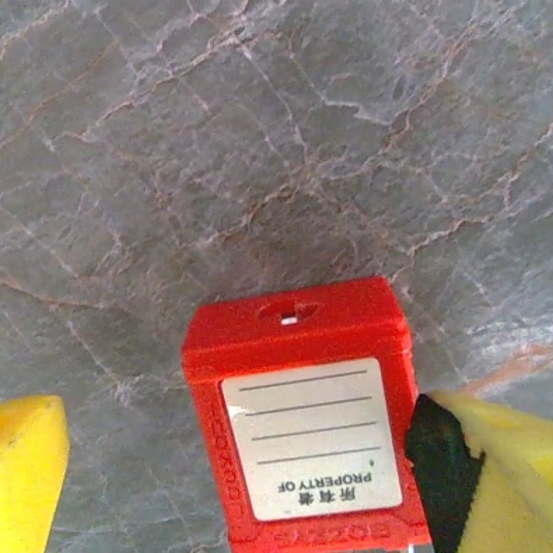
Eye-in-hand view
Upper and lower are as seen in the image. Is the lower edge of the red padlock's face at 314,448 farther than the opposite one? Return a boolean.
True
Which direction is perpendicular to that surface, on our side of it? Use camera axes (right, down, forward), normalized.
x=-0.03, y=0.34, z=-0.94
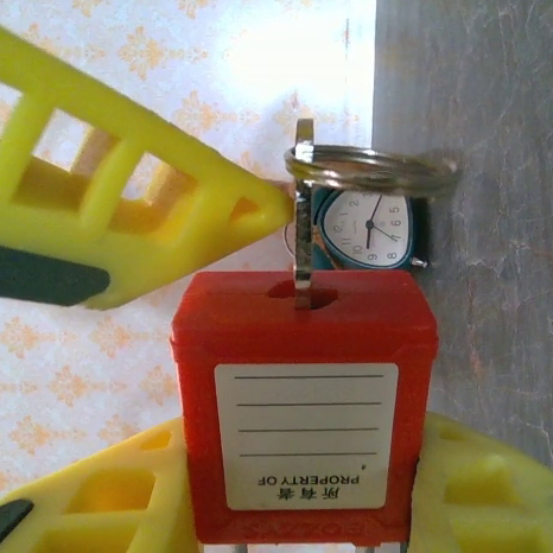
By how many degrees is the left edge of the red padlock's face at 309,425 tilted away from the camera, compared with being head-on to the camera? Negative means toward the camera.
0
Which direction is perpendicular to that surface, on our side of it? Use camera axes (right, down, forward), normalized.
x=-0.06, y=0.37, z=-0.93
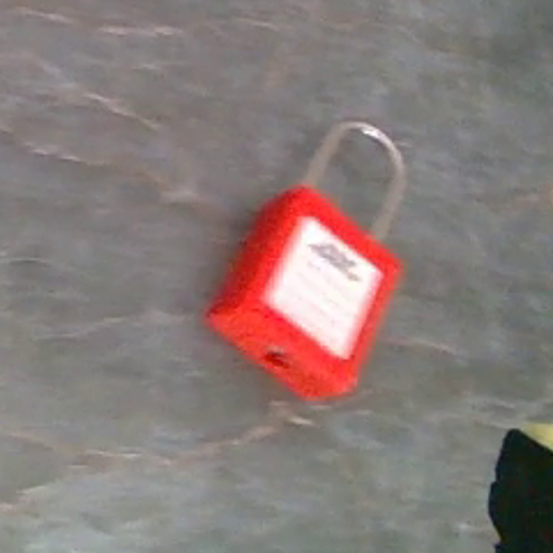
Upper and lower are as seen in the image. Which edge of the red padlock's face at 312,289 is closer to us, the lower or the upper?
Lower
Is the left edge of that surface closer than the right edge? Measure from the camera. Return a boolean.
True
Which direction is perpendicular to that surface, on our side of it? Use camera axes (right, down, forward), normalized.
x=0.56, y=-0.23, z=-0.79
